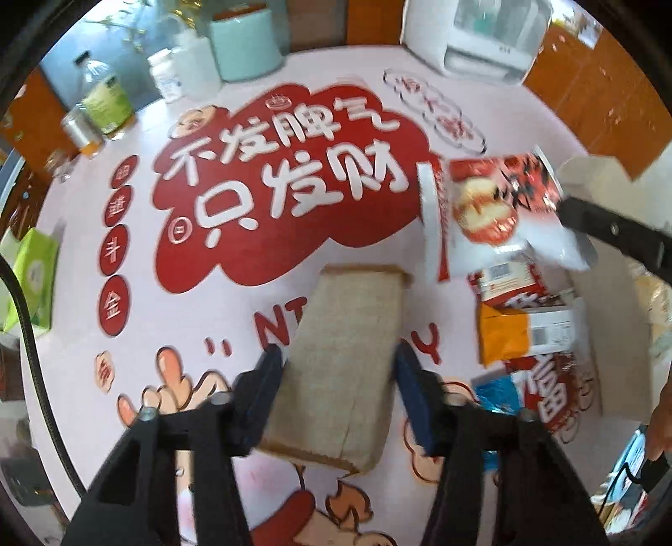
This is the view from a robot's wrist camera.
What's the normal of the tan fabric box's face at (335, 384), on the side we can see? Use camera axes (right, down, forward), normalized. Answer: [-0.16, -0.72, -0.67]
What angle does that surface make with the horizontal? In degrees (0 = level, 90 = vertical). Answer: 28°
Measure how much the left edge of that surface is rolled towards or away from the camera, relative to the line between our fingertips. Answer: away from the camera by 10°
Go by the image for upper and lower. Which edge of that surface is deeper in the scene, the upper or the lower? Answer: the upper edge
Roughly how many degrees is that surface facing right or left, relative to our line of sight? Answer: left by 10°
